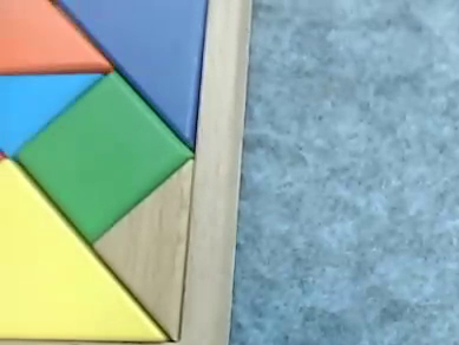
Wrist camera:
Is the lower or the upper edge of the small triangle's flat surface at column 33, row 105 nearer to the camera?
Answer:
lower
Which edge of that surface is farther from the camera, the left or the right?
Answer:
left
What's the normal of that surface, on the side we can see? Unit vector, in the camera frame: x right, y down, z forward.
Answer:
[-0.33, -0.36, -0.87]
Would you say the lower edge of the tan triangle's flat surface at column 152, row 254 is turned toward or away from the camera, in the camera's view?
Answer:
toward
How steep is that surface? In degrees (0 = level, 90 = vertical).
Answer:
2°
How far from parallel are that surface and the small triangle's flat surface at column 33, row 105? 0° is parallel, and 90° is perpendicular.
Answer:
3°
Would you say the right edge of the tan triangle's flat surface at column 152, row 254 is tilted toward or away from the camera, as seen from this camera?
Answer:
toward
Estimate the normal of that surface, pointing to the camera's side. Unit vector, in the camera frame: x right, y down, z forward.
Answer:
[-0.29, -0.33, -0.90]
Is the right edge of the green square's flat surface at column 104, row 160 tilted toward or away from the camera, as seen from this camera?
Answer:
toward
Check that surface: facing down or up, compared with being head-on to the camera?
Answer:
up
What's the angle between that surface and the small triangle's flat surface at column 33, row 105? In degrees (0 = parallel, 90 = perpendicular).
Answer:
2°
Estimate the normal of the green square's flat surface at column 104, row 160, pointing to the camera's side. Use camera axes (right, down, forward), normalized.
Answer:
[-0.31, -0.34, -0.89]
